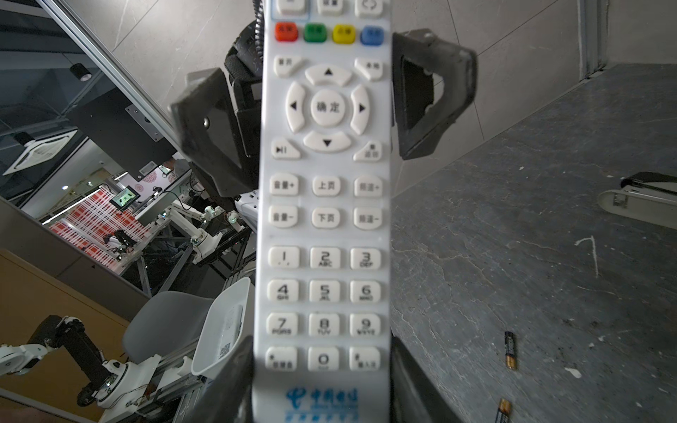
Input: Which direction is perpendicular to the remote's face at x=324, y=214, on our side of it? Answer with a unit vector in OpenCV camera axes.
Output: x=0.11, y=-0.05, z=-0.99
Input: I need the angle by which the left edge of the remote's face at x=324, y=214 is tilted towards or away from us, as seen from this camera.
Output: 3° towards us.
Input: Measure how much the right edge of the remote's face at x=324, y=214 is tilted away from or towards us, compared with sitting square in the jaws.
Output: 2° away from us.
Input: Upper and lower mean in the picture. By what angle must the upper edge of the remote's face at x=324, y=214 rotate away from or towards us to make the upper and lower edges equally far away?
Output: Turn it 2° towards us.
